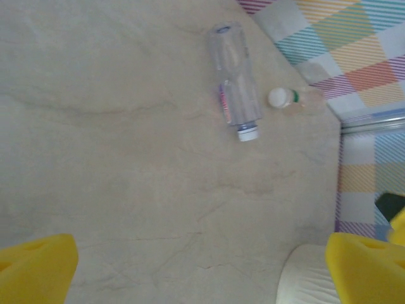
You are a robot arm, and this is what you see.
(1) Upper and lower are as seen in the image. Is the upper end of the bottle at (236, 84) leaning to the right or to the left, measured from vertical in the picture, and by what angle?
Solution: left by 12 deg
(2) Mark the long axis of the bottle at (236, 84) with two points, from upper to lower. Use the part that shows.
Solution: (223, 23) and (248, 140)
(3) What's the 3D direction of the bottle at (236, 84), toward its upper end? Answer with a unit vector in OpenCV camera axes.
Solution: (-0.21, -0.98, 0.02)
